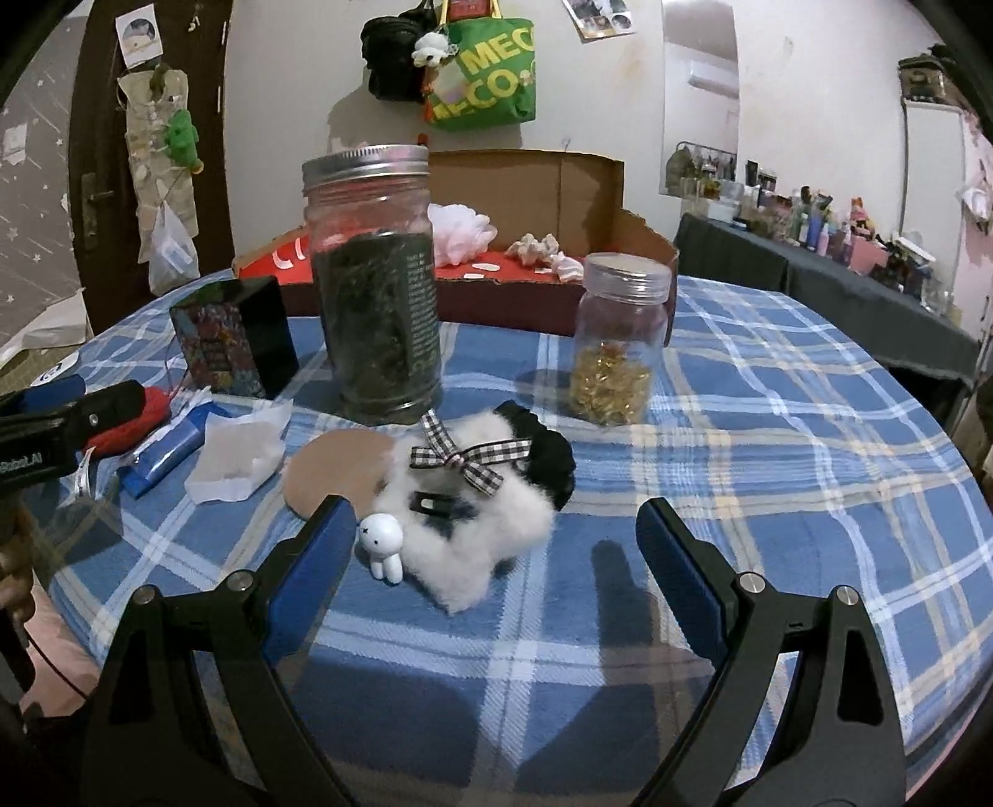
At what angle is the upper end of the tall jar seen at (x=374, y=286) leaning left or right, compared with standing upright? 0°.
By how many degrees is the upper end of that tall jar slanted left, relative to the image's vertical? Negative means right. 7
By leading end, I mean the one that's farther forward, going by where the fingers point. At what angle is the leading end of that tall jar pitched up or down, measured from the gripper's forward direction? Down by 74°.
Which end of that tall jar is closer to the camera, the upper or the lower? Upper.
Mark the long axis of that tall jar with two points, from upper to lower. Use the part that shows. (x=363, y=147) and (x=395, y=426)
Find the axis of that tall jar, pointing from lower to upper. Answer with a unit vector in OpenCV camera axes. (-0.01, -0.84, -0.53)
